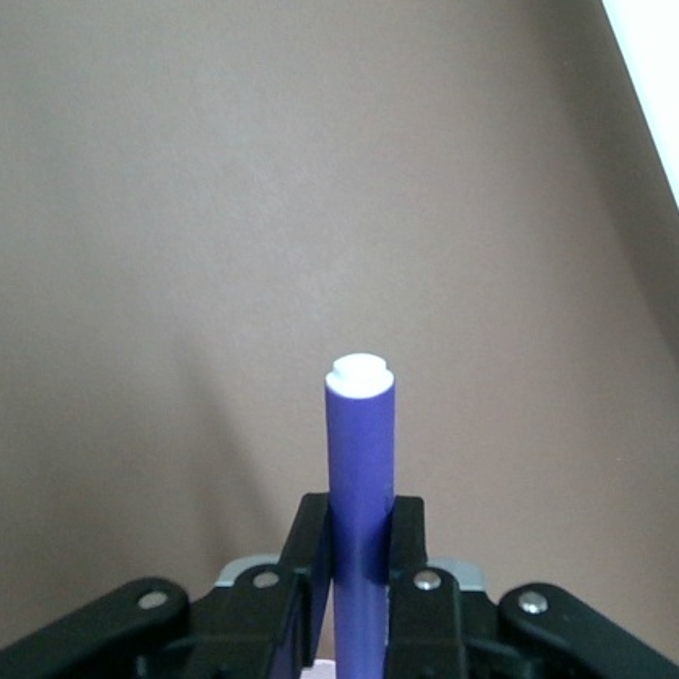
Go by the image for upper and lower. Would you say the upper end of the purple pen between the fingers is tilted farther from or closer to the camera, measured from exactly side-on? closer to the camera
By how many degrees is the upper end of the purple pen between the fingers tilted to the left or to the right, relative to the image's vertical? 0°
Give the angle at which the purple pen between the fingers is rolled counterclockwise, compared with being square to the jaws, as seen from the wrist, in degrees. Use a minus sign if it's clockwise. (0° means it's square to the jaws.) -2
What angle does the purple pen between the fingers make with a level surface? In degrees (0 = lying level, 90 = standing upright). 18°
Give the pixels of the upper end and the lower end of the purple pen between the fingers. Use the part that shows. (359, 354) and (360, 678)
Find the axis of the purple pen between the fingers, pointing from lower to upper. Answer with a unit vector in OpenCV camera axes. (-0.02, -0.94, -0.34)
